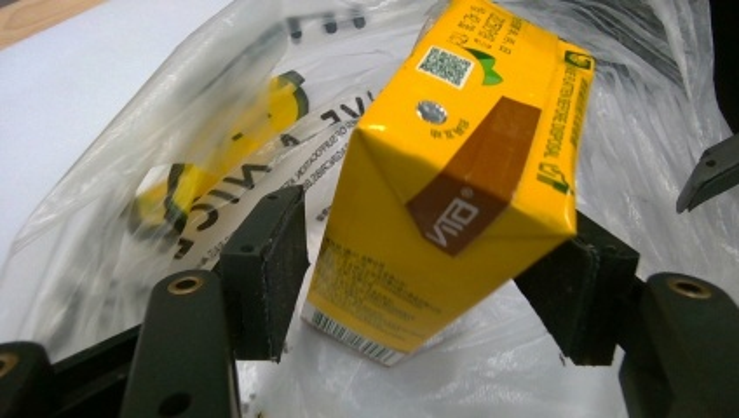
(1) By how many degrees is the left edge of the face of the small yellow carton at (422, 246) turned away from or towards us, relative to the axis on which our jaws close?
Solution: away by 23°
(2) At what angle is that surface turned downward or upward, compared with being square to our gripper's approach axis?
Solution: down by 31°
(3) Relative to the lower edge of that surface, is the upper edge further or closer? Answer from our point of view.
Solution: closer
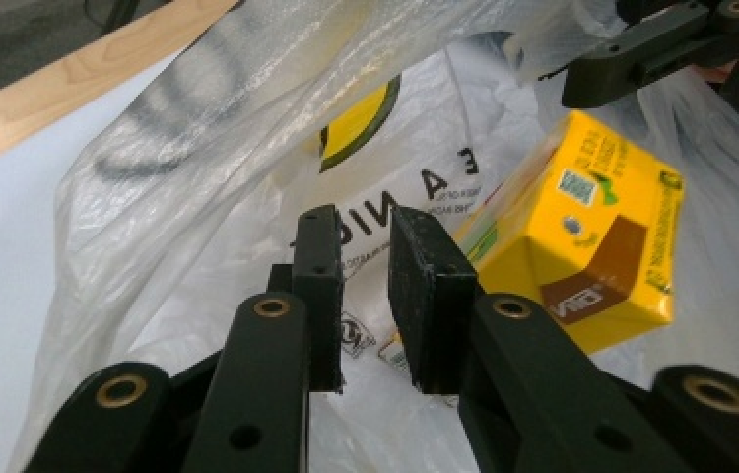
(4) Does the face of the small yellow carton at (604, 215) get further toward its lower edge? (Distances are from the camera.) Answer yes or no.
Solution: no
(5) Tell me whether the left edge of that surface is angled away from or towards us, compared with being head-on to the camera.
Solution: towards
